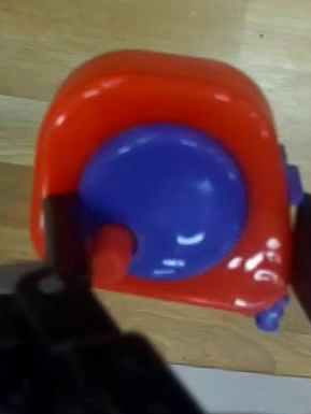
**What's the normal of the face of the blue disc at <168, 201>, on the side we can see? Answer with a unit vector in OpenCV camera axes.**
x=0.08, y=0.32, z=-0.94

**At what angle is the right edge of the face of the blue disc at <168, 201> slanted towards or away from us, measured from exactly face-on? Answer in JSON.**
{"direction": "away", "degrees": 6}

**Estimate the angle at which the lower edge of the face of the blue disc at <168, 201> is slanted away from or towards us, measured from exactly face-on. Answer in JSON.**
{"direction": "away", "degrees": 18}

